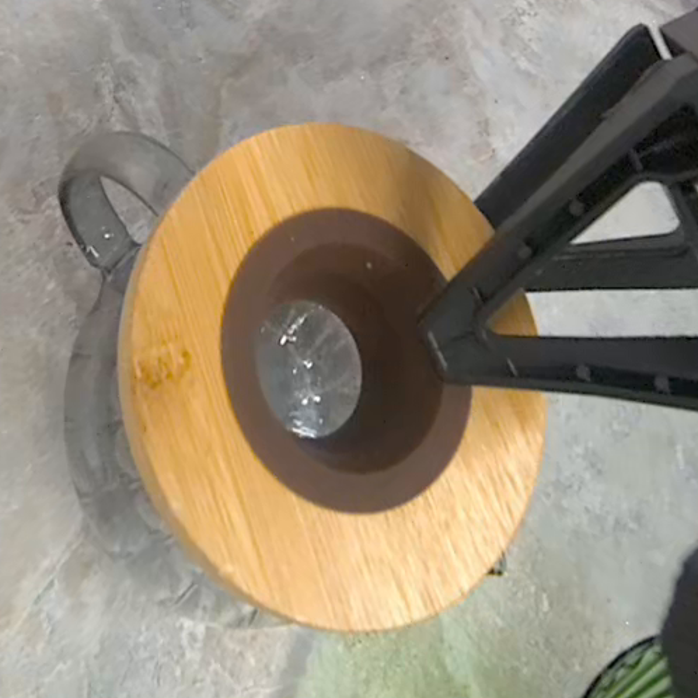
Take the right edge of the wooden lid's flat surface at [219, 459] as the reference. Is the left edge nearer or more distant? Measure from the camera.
Nearer
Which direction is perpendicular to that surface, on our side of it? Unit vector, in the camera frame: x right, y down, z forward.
x=0.40, y=-0.15, z=-0.90
